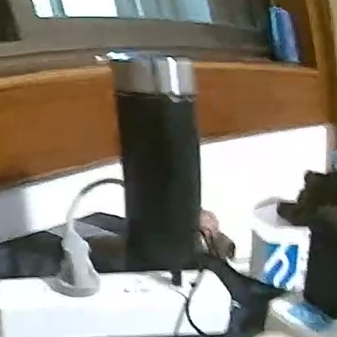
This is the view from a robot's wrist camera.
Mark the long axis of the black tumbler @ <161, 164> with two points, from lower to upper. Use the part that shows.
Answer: <161, 275> and <149, 55>
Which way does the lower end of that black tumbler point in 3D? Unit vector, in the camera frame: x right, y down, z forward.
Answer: x=-0.02, y=0.98, z=0.20
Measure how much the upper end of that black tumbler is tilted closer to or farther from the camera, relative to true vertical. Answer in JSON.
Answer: {"direction": "farther", "degrees": 2}
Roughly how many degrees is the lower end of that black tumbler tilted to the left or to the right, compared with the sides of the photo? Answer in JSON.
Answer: {"direction": "right", "degrees": 3}
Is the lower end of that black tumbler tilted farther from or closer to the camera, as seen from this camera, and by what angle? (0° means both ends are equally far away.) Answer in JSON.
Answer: {"direction": "farther", "degrees": 12}
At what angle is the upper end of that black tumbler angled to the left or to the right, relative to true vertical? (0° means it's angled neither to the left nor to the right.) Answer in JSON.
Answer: {"direction": "none", "degrees": 0}
